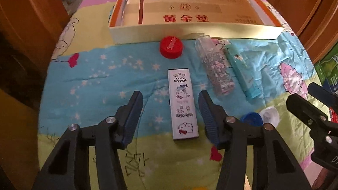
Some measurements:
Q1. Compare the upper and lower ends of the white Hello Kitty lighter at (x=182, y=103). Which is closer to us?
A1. the lower end

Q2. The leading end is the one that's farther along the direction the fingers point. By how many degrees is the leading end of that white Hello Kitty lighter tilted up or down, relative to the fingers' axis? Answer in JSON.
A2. {"direction": "up", "degrees": 41}

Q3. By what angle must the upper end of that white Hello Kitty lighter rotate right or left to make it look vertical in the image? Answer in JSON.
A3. {"turn": "right", "degrees": 5}

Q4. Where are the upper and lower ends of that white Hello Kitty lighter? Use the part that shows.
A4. (x=179, y=68) and (x=185, y=138)

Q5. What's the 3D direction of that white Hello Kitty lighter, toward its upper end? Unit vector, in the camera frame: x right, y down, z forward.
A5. x=-0.05, y=-0.95, z=0.32

